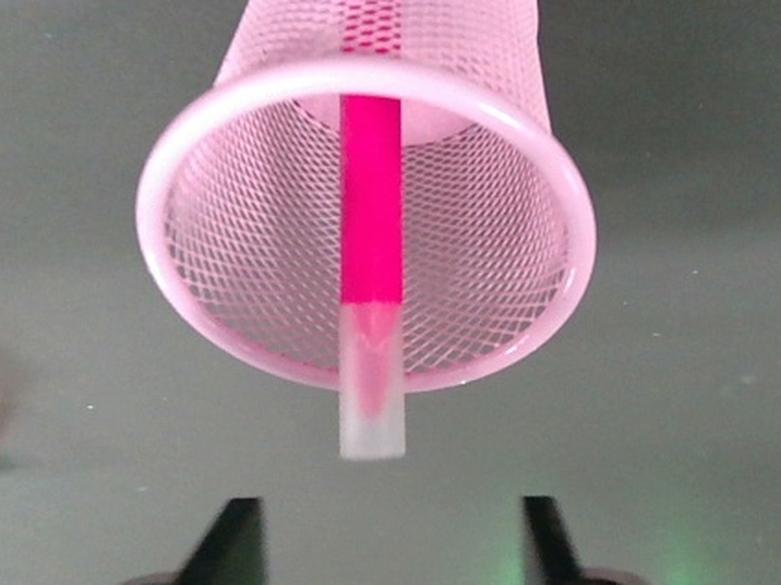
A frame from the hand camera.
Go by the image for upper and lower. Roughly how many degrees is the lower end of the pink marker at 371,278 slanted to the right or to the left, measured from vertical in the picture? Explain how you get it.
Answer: Ends: lower 372,458; upper 371,96
Result: 0°
